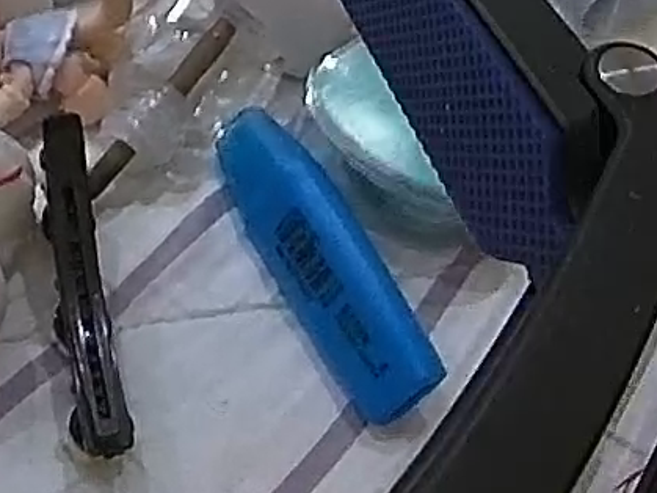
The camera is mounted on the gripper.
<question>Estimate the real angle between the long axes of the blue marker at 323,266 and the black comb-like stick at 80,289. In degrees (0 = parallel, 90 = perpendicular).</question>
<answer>13 degrees.</answer>
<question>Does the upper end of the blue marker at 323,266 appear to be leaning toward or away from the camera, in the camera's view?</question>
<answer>Away.</answer>
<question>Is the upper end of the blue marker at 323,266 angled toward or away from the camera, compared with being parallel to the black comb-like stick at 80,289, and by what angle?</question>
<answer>5 degrees away.</answer>
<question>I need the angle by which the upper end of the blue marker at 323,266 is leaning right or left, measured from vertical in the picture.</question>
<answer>33 degrees left.</answer>
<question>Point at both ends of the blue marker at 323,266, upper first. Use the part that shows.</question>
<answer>227,119 and 417,410</answer>
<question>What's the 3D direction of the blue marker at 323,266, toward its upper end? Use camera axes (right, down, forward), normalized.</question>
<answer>x=-0.50, y=-0.75, z=0.44</answer>
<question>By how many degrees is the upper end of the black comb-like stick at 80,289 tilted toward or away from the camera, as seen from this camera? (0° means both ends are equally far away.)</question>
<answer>24 degrees away.</answer>
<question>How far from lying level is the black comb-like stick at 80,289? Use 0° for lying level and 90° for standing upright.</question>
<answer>8 degrees.</answer>
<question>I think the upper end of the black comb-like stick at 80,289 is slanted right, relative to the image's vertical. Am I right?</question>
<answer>No.</answer>
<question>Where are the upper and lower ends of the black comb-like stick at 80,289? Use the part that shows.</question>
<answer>53,112 and 105,461</answer>
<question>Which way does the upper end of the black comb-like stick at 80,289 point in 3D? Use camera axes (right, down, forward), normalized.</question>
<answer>x=-0.32, y=-0.88, z=0.36</answer>
